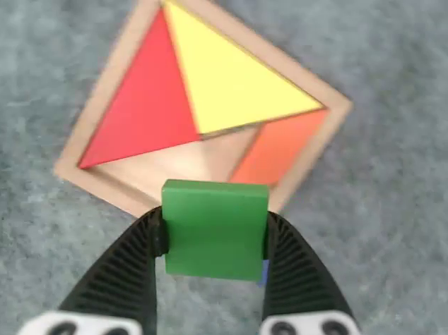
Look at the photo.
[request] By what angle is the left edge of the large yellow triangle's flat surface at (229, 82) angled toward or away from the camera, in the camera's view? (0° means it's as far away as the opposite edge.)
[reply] Toward the camera by 5 degrees.
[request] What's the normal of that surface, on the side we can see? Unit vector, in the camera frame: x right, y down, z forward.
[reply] x=0.08, y=0.26, z=-0.96
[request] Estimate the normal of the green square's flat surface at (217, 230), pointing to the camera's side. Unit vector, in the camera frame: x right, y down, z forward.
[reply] x=-0.08, y=0.34, z=-0.94
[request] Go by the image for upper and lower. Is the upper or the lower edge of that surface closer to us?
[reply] The upper edge.
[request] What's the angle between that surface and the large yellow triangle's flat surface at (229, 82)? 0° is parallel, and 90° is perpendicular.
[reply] 10 degrees.
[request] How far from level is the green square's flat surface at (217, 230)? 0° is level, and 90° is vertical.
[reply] 10 degrees.
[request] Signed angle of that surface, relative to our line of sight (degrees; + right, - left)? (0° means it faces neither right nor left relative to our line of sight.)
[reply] -7
